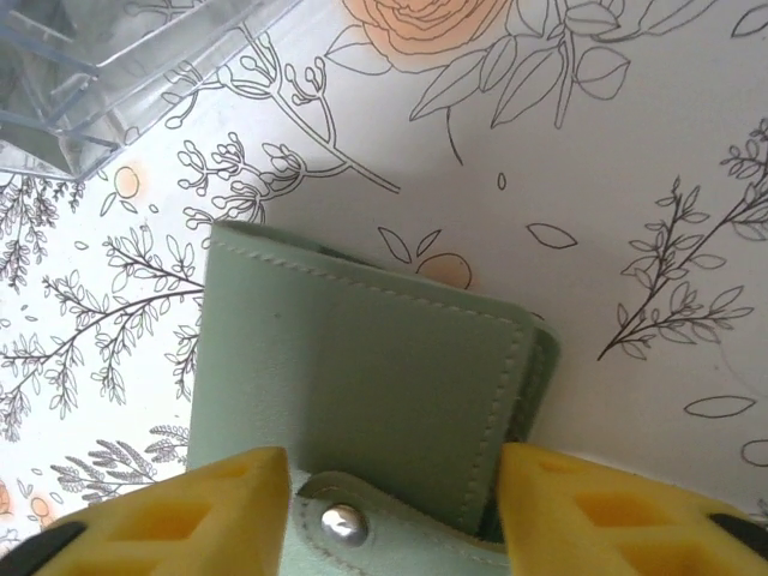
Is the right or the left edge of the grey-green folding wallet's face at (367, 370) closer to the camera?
right
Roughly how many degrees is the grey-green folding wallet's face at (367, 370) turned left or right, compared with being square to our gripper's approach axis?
left by 18 deg
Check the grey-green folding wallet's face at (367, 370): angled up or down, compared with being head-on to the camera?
down
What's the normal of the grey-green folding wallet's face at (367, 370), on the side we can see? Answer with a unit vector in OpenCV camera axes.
(-0.30, 0.17, -0.94)
